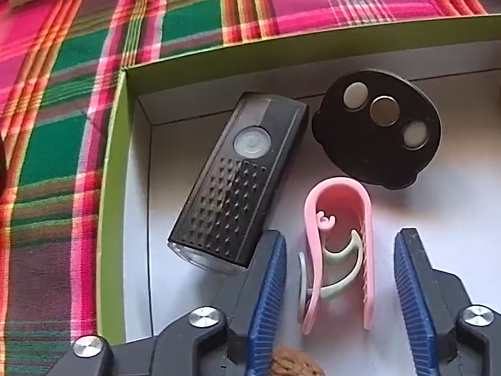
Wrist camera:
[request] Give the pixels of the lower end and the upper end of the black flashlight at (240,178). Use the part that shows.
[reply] (201,266) and (282,91)
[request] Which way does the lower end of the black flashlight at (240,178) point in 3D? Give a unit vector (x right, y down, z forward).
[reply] [-0.37, 0.83, -0.42]
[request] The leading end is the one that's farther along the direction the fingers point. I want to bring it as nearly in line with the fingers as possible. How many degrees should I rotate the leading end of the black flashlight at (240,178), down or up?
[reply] turn it down by 37 deg
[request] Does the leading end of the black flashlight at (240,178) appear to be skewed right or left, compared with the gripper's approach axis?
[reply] right
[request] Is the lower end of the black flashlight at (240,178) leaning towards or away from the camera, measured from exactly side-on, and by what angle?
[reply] towards by 27 deg
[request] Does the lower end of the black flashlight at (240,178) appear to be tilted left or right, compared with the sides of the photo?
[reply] left
